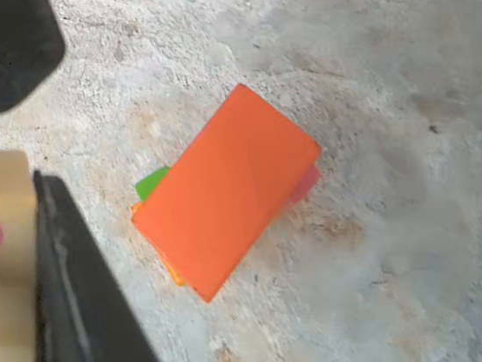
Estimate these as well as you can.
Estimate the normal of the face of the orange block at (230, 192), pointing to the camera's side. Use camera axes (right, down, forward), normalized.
(0.08, -0.16, -0.98)
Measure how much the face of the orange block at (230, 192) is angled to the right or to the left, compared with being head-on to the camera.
to the right by 4 deg
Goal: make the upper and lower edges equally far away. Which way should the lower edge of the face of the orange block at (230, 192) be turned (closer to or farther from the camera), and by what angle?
turn it farther from the camera by 9 deg
